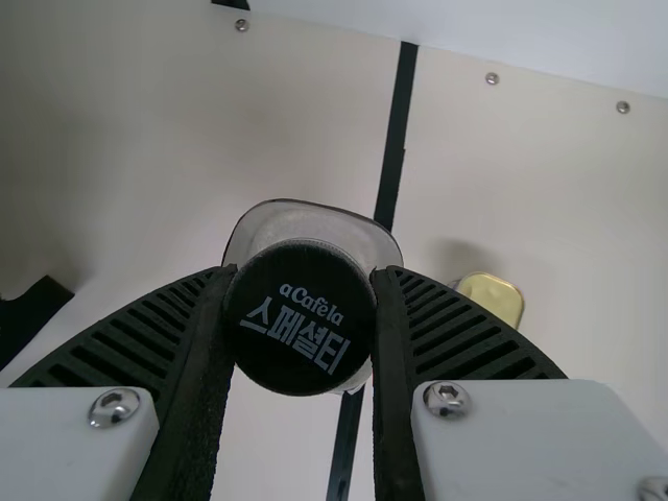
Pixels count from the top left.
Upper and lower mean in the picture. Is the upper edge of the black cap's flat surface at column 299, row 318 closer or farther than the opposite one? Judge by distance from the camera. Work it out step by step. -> Normal (right, down, forward): x=-0.04, y=0.09, z=-0.99
Result: Closer
